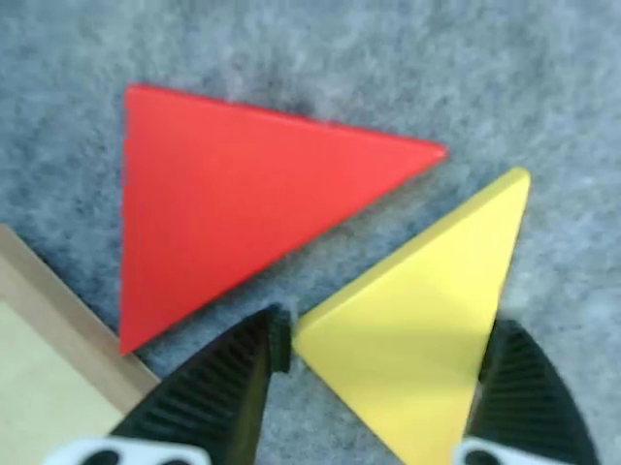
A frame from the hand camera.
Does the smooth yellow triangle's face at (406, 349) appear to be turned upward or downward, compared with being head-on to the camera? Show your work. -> Normal (right, down, forward): [-0.07, 0.38, -0.92]
Result: down
